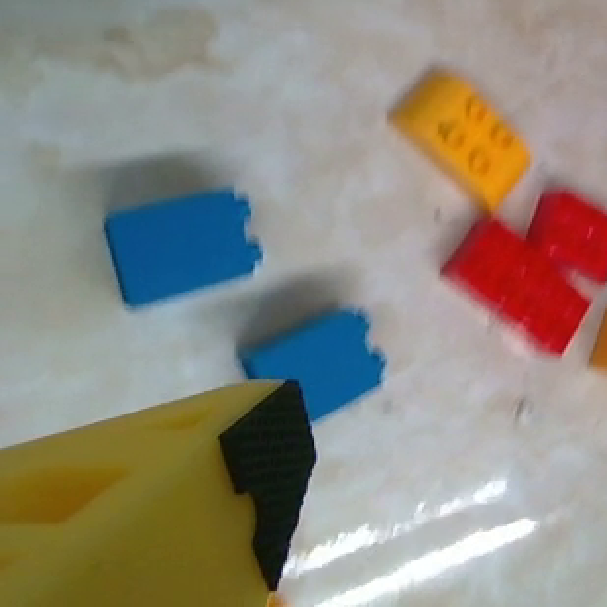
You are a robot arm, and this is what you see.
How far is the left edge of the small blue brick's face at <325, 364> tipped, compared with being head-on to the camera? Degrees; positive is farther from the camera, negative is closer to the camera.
-15
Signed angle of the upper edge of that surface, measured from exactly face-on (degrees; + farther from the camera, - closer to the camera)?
-5
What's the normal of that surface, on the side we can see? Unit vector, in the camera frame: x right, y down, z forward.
[0.23, 0.03, -0.97]
